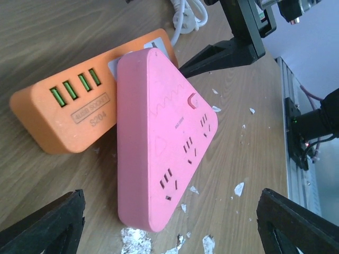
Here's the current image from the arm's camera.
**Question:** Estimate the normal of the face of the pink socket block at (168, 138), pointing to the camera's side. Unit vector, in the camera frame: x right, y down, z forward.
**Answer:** (0.82, -0.04, -0.57)

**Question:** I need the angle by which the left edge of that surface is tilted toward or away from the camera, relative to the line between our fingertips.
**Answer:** 56 degrees toward

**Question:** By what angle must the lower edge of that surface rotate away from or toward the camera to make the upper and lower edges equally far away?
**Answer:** turn it 1 degree away from the camera

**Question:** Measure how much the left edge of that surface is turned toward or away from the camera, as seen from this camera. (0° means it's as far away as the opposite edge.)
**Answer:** 55 degrees toward

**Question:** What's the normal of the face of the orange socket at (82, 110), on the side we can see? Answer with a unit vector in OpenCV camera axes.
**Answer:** (0.80, -0.09, -0.60)

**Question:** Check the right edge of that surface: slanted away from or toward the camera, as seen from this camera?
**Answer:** away

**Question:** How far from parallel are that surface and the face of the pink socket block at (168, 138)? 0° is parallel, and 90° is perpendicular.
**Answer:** 4 degrees

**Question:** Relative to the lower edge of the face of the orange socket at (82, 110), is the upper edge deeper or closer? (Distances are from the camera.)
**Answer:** deeper

